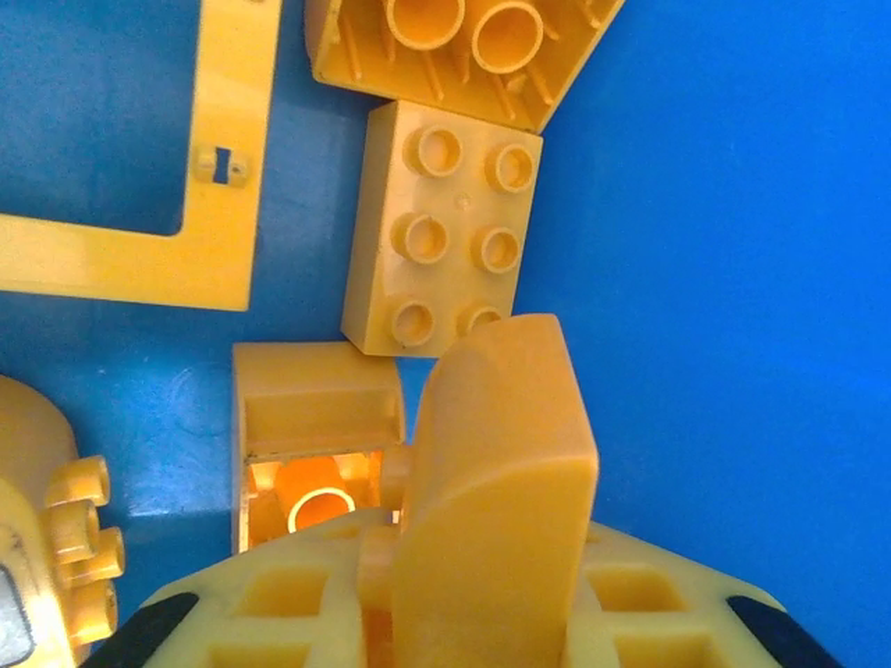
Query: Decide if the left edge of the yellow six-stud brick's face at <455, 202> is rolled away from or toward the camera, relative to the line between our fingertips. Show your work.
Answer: Normal (right, down, forward): (0.38, 0.27, -0.89)
Line between the fingertips: (1.00, 0.00, -0.03)
Result: toward
